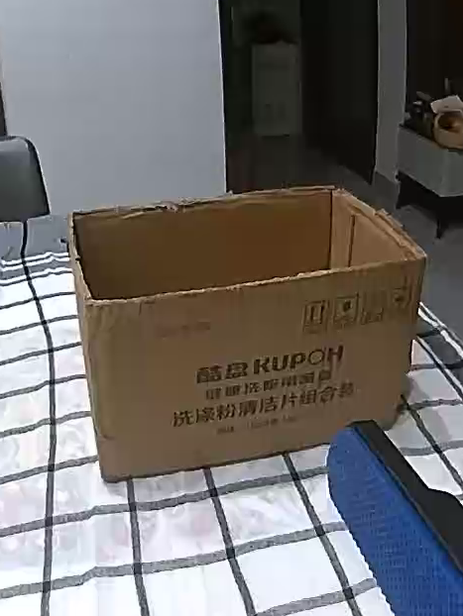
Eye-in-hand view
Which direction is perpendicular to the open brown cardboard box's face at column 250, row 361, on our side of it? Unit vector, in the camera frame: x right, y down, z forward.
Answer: (0.28, 0.51, -0.81)
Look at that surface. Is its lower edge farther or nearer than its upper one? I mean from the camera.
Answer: Farther
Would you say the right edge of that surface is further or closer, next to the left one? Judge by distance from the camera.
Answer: Further
